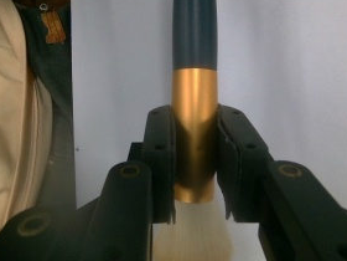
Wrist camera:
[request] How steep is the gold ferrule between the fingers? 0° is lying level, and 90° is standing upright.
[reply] 6°
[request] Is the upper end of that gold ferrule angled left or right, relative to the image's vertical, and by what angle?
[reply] left by 1°
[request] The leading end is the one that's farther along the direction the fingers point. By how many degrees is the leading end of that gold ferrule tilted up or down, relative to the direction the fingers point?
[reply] up by 71°
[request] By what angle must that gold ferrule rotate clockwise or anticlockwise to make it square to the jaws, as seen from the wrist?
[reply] turn it clockwise by 1°
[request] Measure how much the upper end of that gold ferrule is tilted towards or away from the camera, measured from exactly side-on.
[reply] towards by 5°
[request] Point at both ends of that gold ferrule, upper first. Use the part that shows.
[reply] (194, 68) and (197, 202)
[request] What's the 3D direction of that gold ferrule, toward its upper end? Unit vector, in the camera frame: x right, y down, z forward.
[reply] x=-0.02, y=-1.00, z=-0.06
